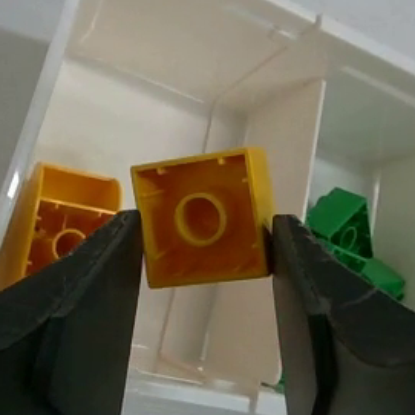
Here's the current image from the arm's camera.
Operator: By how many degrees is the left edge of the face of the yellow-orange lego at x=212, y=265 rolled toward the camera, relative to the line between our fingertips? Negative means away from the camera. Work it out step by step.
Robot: Normal (right, down, forward): (-0.18, 0.05, -0.98)
Line between the fingertips: (1.00, -0.01, -0.06)
Result: -7
